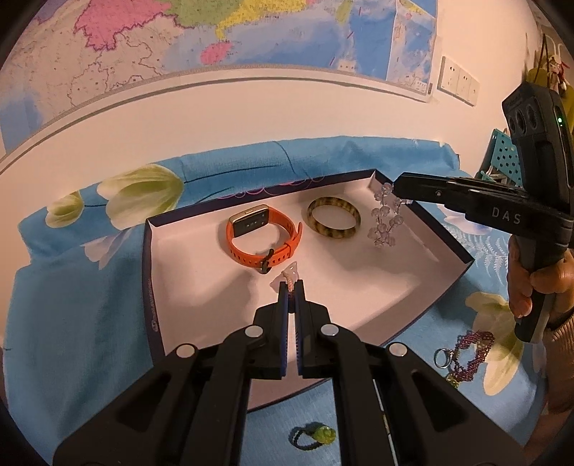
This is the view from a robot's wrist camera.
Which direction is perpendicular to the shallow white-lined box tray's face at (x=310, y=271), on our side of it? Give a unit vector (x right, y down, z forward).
(0.08, -0.68, -0.73)
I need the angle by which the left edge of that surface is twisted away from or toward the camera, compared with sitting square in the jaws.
4 degrees toward.
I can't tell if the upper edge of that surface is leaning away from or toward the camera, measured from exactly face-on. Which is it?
Away.
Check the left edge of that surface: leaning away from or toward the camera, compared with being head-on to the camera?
Toward.
